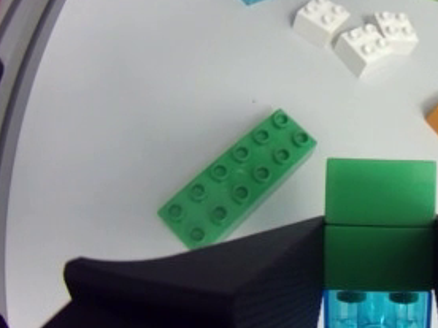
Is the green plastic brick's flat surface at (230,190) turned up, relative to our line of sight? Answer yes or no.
Yes.
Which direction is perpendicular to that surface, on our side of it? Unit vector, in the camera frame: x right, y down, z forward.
[0.00, -0.42, -0.91]
